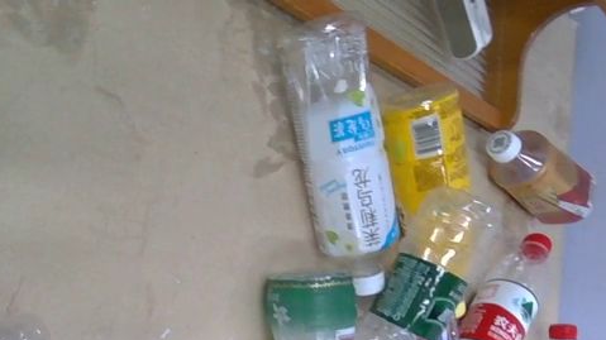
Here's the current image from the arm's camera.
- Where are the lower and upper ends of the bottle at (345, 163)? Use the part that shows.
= (368, 295) and (319, 18)
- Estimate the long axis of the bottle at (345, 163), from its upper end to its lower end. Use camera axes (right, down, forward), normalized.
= [0.21, 0.97, 0.09]
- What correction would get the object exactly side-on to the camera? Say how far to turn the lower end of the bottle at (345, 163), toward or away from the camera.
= turn it 6 degrees toward the camera
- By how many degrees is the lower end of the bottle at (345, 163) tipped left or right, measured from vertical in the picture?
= 10 degrees right
